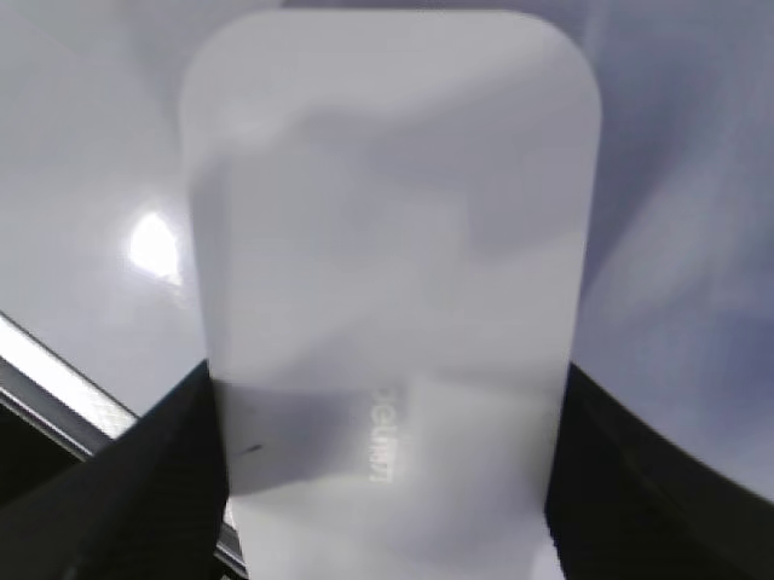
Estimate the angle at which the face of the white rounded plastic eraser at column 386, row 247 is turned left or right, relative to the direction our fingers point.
5° left
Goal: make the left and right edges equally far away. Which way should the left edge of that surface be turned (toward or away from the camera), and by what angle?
Turn it 4° toward the camera
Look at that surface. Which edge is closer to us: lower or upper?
Upper
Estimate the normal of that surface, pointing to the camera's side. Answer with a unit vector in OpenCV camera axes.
[-0.07, 0.37, -0.92]
